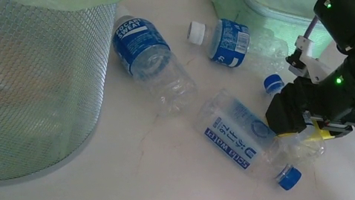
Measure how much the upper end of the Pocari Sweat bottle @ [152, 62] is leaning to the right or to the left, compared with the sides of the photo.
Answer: To the left by 36°
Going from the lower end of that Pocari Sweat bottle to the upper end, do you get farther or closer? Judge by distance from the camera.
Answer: Farther
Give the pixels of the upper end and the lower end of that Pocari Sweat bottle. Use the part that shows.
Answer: [113, 9] and [185, 107]
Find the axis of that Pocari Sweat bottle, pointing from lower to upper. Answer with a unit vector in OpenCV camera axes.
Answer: x=-0.56, y=-0.76, z=0.32
